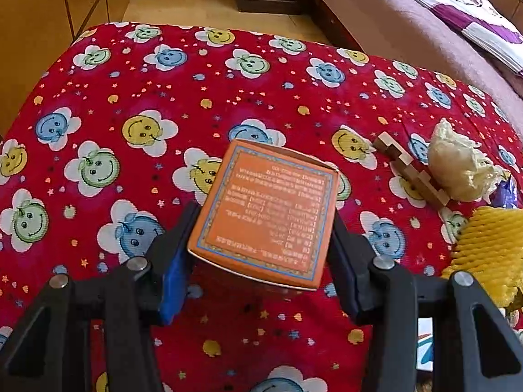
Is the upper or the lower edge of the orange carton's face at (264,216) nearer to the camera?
the lower edge
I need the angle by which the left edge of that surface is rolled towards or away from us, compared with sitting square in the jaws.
towards us by 6°
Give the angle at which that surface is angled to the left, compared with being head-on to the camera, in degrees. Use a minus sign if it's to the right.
-7
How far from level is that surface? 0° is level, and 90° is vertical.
6°
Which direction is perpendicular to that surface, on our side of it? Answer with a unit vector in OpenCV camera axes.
[0.11, -0.39, -0.92]
